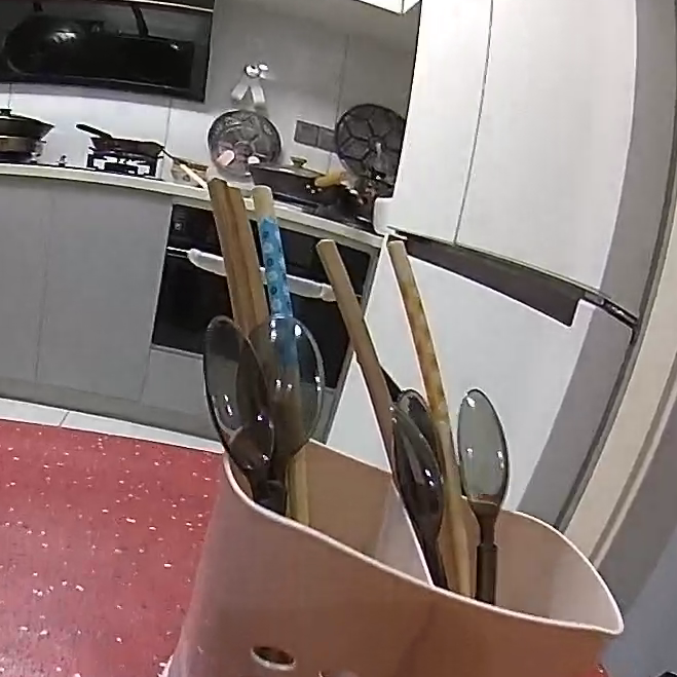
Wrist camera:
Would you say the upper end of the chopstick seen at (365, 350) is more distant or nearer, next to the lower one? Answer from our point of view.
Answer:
more distant
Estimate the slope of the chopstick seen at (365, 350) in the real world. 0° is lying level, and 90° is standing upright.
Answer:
51 degrees
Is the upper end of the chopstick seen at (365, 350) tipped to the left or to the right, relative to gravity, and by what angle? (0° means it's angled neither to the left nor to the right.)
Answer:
left by 35 degrees
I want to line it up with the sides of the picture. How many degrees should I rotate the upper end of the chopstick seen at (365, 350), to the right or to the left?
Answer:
turn it right by 18 degrees
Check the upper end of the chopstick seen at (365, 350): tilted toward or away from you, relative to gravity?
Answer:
away
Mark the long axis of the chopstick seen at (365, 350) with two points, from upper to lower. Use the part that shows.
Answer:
(323, 239) and (397, 464)
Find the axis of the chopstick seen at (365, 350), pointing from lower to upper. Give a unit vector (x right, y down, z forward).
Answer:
(-0.28, -0.94, 0.18)
